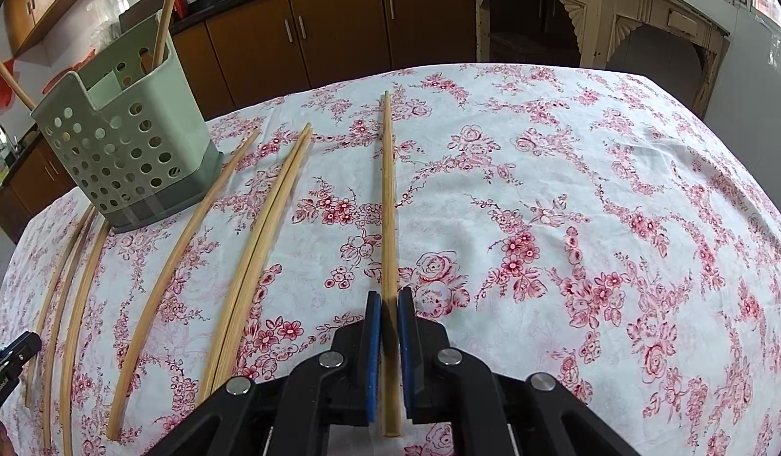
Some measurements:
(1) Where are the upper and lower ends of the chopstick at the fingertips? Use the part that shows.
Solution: [387, 91] and [392, 436]
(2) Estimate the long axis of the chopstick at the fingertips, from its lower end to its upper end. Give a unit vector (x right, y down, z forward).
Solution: (-0.01, -0.76, 0.65)
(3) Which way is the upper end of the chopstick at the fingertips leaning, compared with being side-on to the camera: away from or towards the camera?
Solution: away
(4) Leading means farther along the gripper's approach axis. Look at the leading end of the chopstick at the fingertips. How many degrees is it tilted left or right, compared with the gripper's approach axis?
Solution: left by 1 degree
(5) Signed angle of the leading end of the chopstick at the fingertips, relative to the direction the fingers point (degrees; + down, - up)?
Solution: -34
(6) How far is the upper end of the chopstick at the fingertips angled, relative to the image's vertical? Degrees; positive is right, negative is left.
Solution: -1
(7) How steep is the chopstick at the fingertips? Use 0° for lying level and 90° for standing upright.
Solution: 1 degree
